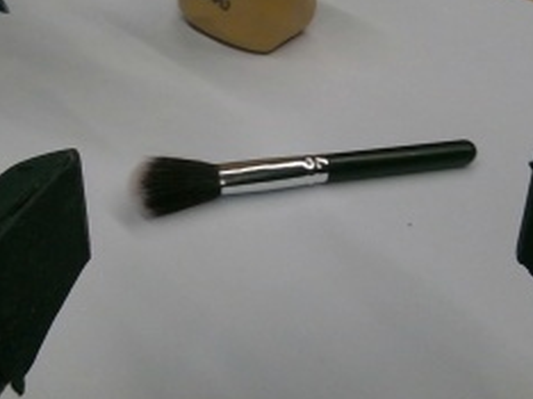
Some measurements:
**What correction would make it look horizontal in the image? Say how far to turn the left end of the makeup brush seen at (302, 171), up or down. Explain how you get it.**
Ends: left (137, 188); right (475, 152)
Result: Turn it 6 deg up.

